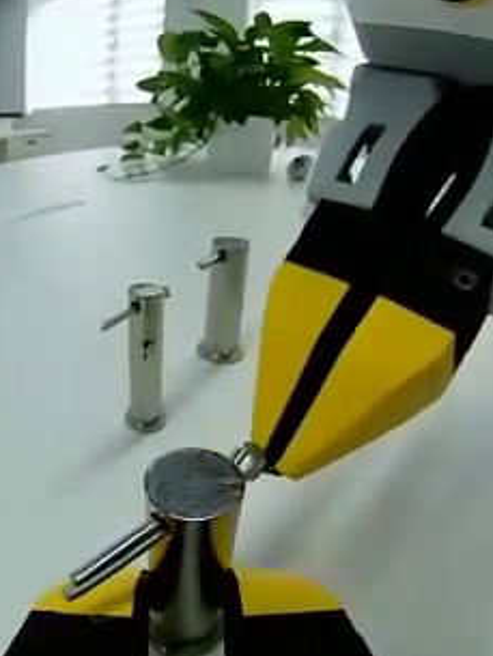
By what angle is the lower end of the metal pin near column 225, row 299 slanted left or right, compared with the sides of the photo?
Left by 5 deg

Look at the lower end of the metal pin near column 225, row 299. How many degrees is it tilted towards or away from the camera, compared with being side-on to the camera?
Away from the camera by 25 deg

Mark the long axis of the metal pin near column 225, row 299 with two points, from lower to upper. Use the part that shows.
column 220, row 361 and column 230, row 236

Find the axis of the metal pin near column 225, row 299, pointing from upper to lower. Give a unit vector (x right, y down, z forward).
(-0.11, 0.87, 0.47)

